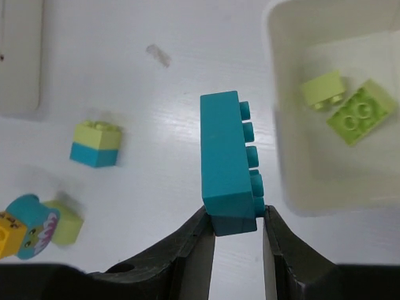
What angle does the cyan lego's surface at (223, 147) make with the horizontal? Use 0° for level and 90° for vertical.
45 degrees
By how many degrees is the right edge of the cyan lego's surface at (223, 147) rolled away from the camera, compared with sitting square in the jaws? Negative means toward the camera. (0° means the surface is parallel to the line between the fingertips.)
-6
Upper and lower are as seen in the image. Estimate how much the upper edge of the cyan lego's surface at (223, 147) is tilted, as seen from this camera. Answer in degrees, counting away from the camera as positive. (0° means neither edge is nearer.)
44
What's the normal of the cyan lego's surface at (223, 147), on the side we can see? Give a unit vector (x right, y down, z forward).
x=-0.22, y=-0.68, z=-0.70
